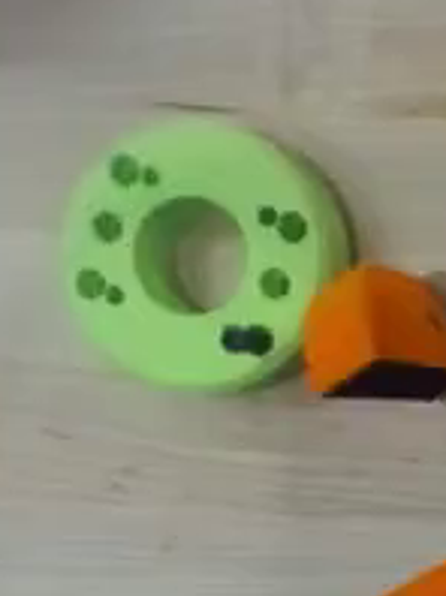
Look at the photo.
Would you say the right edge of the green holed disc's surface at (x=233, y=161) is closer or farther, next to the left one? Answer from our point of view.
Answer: closer
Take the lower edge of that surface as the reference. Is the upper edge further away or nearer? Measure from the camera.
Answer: further away
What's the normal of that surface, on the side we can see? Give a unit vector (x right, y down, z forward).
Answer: x=-0.48, y=-0.09, z=-0.88
